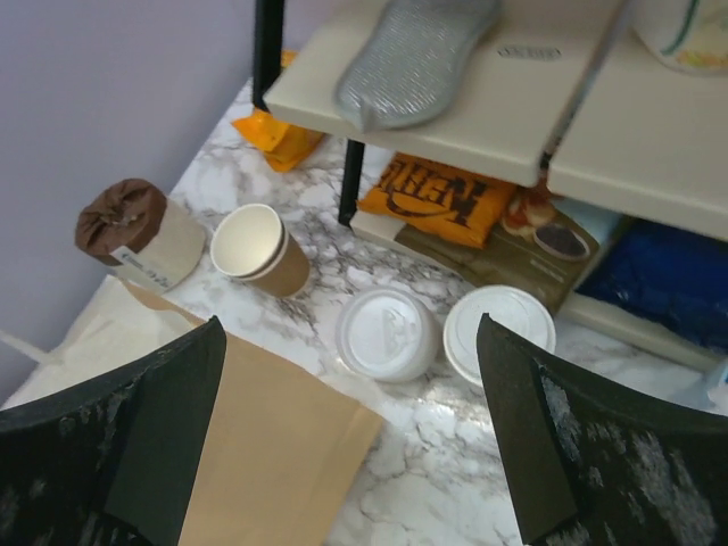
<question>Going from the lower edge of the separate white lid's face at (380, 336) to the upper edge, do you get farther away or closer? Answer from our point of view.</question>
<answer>farther away</answer>
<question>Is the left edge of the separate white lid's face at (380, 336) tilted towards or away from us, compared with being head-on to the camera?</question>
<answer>away from us</answer>
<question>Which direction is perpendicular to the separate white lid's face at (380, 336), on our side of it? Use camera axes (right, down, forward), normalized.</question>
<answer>[-0.42, -0.30, -0.86]</answer>
